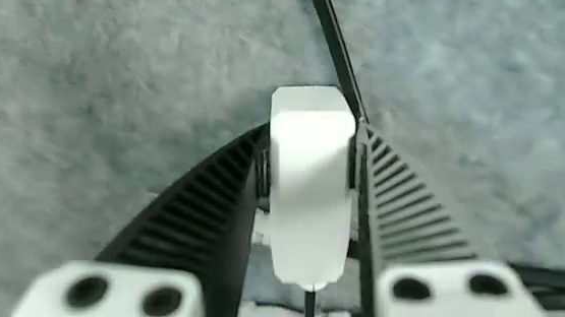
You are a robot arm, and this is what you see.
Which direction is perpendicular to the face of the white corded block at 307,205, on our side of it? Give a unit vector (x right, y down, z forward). [-0.09, 0.52, -0.85]
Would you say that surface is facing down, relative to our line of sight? Yes.
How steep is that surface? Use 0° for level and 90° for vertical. 9°.
